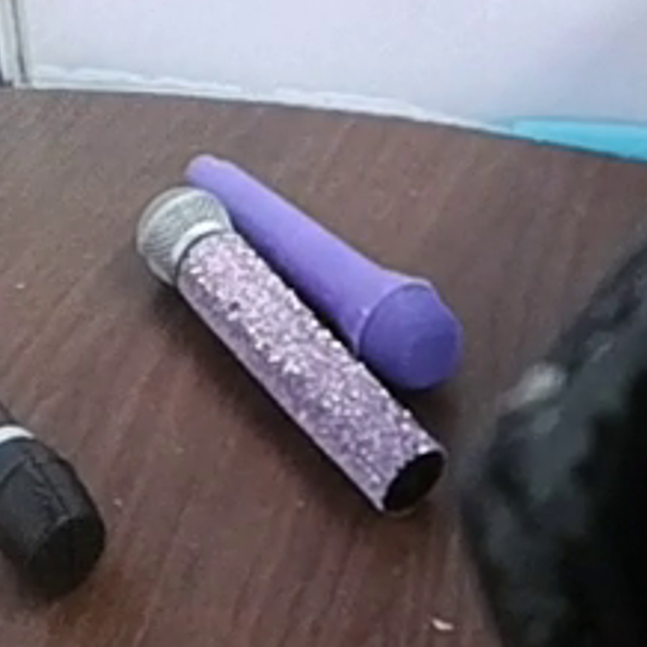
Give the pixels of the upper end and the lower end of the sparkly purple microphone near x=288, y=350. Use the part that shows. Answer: x=154, y=201 and x=424, y=495
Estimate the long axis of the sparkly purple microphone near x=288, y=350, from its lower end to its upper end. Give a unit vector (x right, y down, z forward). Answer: (-0.54, -0.55, 0.64)
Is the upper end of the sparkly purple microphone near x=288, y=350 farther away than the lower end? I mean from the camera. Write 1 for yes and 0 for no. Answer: 1
